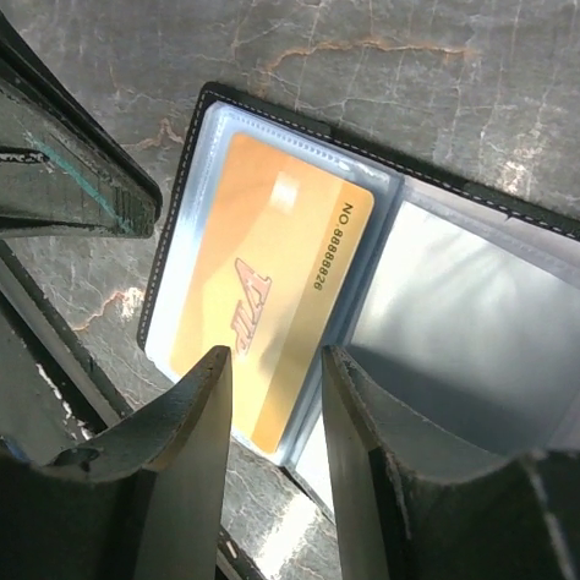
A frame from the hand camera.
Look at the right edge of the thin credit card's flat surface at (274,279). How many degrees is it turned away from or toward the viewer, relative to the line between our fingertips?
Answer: 40 deg toward the viewer
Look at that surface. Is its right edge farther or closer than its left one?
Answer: Closer
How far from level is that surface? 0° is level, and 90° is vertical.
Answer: 1 deg
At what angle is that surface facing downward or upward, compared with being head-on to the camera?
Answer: 4 deg downward
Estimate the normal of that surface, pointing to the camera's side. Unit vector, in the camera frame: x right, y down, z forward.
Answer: (-0.64, 0.07, -0.77)
